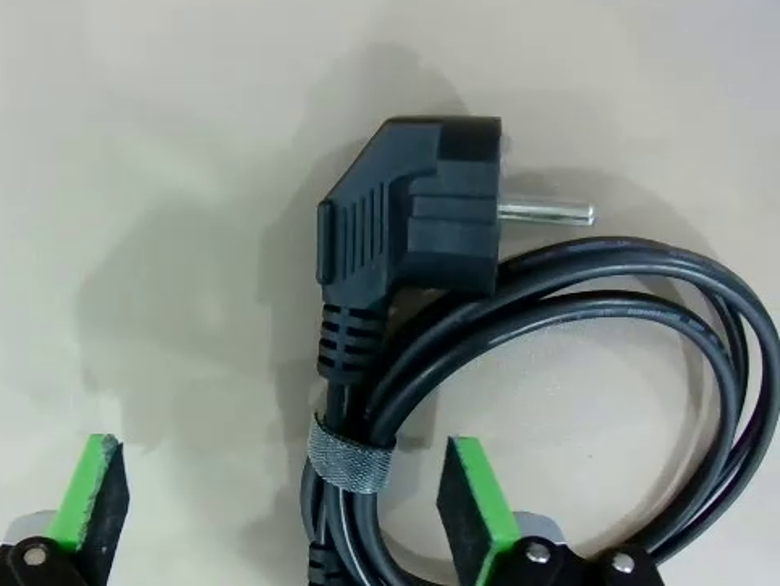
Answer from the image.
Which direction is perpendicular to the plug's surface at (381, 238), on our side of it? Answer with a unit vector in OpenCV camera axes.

[-0.23, 0.33, -0.92]

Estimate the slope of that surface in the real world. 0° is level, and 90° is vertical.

23°

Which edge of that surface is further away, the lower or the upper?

the lower edge

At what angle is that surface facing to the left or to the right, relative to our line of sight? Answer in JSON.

{"direction": "left", "degrees": 14}

